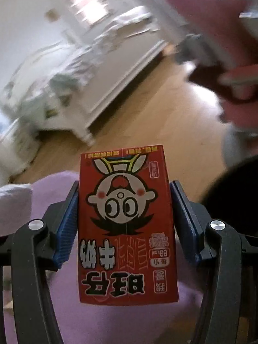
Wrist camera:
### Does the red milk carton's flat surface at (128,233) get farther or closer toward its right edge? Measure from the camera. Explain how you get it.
Normal (right, down, forward): (-0.14, -0.35, -0.92)
Result: Closer.

